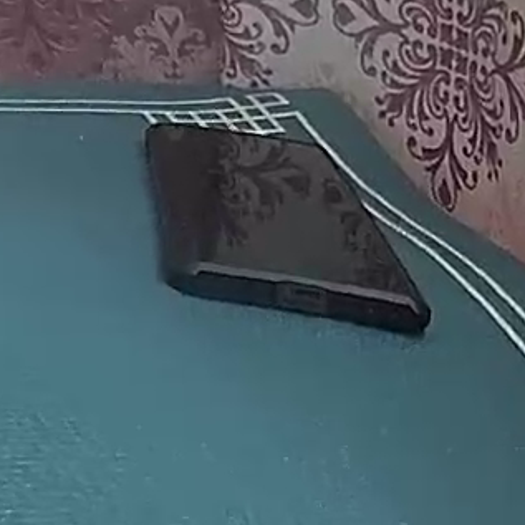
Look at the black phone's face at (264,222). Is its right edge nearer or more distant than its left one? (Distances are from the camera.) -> More distant.
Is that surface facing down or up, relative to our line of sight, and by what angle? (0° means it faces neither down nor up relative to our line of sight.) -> 71 deg up.
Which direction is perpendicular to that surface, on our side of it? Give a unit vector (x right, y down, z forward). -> x=0.14, y=-0.92, z=-0.36
